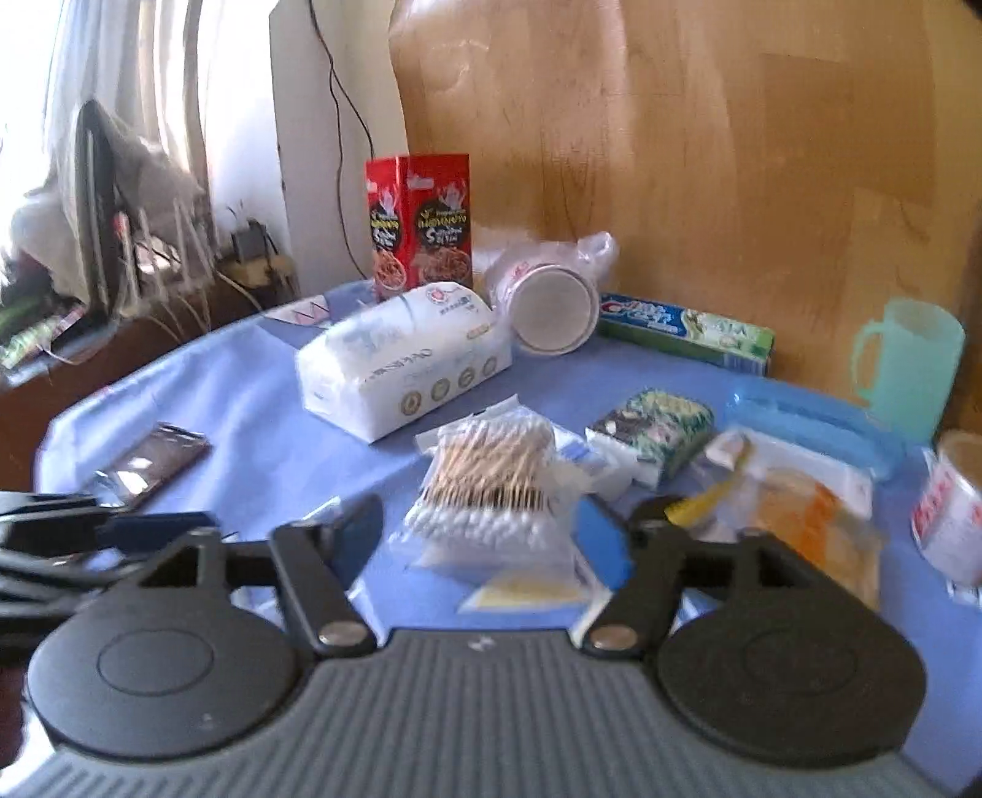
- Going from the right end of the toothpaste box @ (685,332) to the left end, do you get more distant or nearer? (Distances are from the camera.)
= more distant
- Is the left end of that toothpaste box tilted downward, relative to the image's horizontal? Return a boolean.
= false
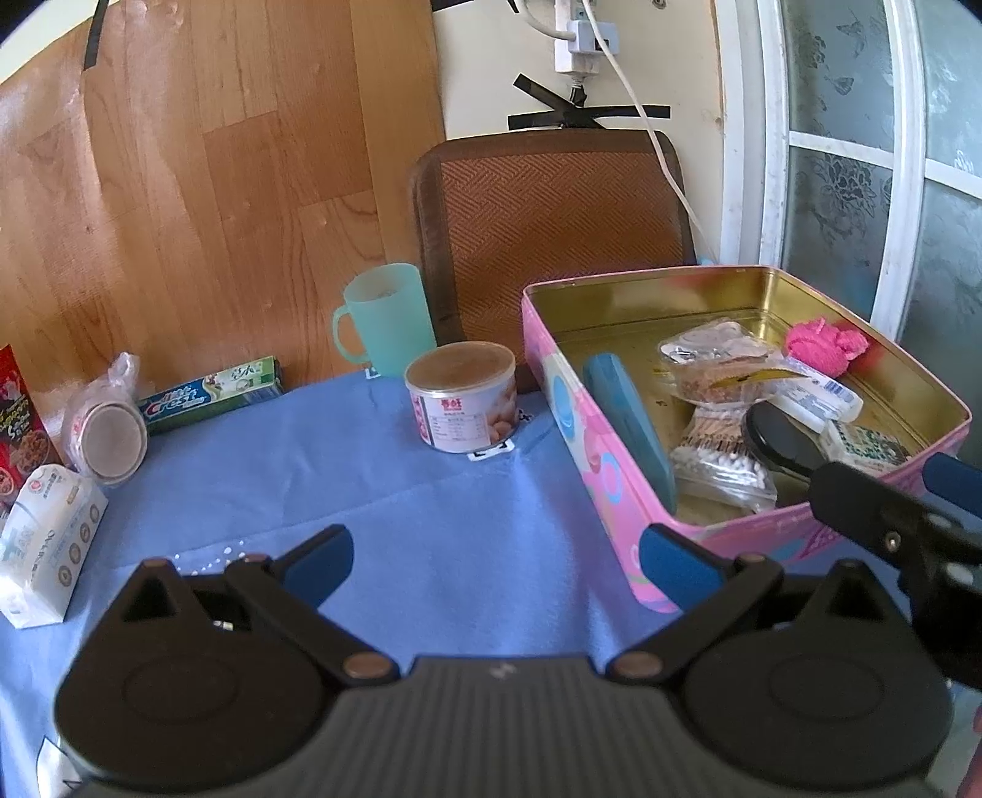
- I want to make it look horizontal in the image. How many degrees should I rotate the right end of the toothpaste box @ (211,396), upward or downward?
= turn it down by 19°
